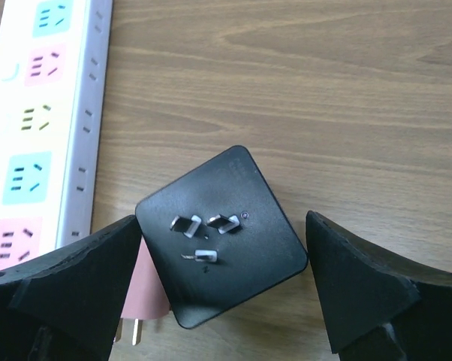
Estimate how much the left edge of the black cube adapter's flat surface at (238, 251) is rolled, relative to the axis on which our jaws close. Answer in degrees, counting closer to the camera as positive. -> -11
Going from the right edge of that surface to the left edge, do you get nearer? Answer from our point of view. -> no
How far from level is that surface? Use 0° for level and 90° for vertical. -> 1 degree
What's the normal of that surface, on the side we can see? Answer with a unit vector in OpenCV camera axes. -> [-0.22, -0.25, -0.94]
